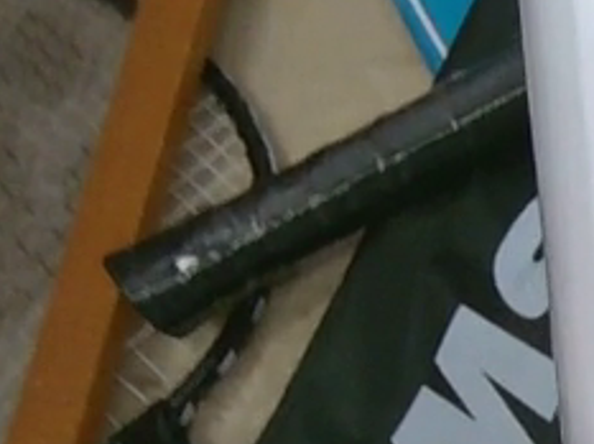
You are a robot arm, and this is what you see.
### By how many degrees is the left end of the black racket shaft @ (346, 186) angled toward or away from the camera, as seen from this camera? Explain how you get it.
Ends: left (131, 304); right (540, 80)
Axis, right to left (right, down, forward): x=-0.83, y=0.55, z=0.13
Result: 5° away from the camera

